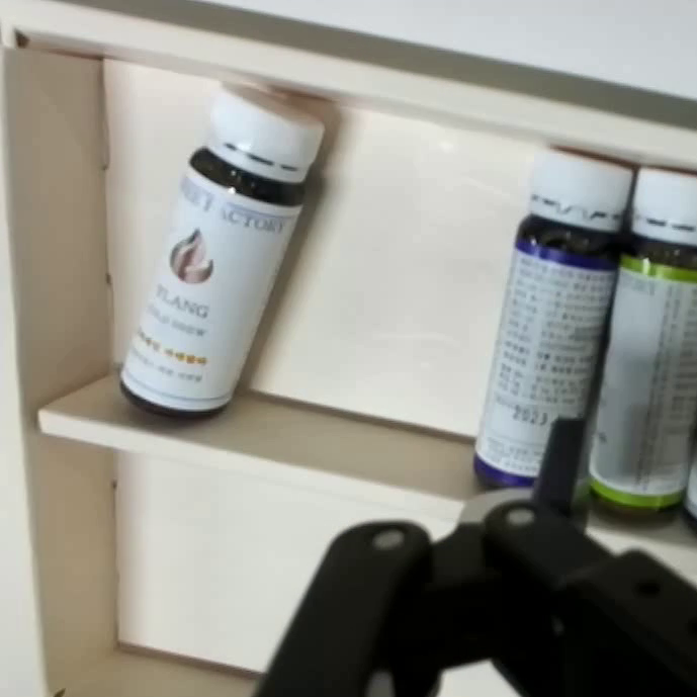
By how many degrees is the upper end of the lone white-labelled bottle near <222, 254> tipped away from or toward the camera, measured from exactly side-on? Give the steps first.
Ends: upper <273, 95>; lower <172, 414>
Axis, lower to upper (right, down, forward): (0.31, -0.89, -0.33)
Result: toward by 16 degrees
